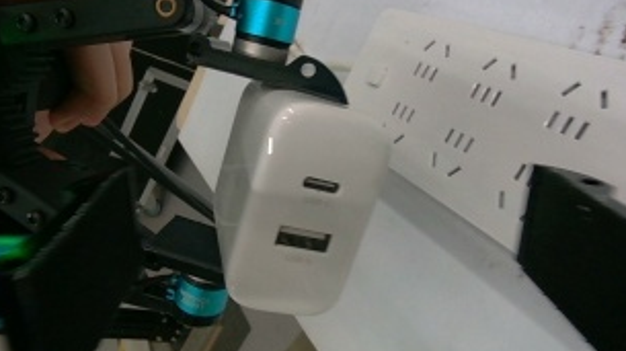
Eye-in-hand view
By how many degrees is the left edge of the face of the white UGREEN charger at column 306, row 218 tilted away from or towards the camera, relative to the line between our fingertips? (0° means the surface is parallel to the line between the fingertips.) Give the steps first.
Normal (right, down, forward): x=0.16, y=0.39, z=-0.91
Line between the fingertips: x=1.00, y=0.00, z=0.08
Result: 5 degrees towards
